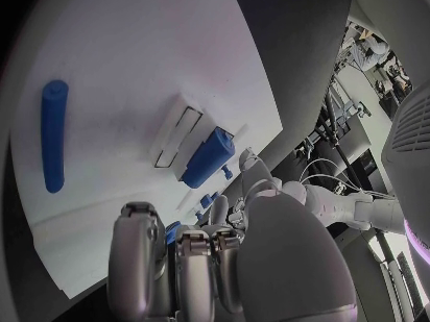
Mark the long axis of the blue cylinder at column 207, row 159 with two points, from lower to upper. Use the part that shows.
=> column 186, row 185 and column 229, row 135
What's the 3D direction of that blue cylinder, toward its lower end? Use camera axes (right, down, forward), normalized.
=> x=-0.68, y=0.61, z=0.41
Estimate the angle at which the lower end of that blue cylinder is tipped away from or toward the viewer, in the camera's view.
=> 27° away.
